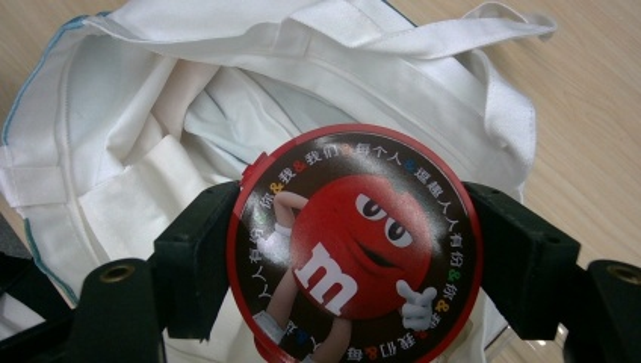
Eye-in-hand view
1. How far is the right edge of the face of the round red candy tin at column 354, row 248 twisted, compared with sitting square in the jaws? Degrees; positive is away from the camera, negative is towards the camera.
1
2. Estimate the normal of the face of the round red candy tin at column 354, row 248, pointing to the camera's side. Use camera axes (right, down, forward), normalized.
[0.02, -0.03, -1.00]
